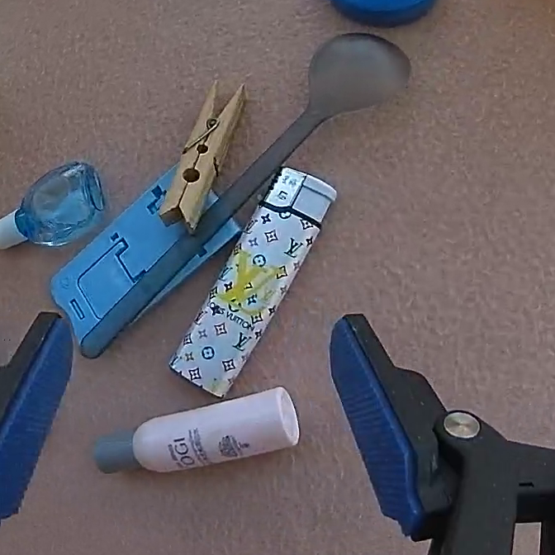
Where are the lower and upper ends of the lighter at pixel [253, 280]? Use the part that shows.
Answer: [196, 385] and [308, 173]
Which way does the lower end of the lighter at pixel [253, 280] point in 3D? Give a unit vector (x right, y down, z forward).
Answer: (-0.46, 0.89, -0.02)
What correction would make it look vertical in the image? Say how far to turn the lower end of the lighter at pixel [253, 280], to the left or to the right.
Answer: turn it to the right by 28 degrees
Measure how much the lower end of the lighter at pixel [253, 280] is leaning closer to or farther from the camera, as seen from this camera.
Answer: 0 degrees
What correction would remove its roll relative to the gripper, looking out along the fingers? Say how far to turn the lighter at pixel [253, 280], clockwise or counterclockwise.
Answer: turn it counterclockwise by 29 degrees
